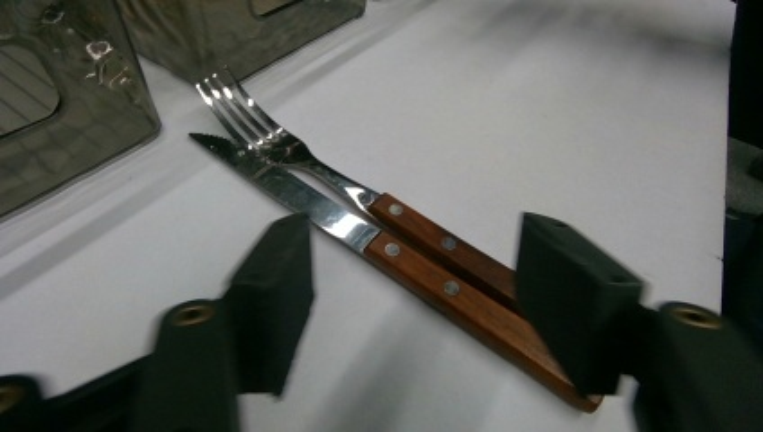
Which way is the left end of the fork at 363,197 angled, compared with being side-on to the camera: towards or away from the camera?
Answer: away
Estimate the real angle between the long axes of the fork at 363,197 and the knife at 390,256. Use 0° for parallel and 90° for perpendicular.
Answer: 1°
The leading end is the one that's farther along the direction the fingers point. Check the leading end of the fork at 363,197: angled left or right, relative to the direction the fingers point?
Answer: left
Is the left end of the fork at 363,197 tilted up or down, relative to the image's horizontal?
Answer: up
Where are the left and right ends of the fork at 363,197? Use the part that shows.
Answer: 192,91 and 526,297
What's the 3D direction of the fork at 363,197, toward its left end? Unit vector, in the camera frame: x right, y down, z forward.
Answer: (-0.80, -0.50, 0.33)
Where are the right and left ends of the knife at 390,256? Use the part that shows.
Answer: 603,396 and 196,127
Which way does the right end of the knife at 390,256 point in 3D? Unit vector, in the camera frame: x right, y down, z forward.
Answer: (0.80, 0.50, -0.32)
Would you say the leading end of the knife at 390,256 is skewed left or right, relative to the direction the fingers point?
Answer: left
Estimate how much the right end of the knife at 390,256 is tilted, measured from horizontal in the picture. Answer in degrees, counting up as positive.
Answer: -33
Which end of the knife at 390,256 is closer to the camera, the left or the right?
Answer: right
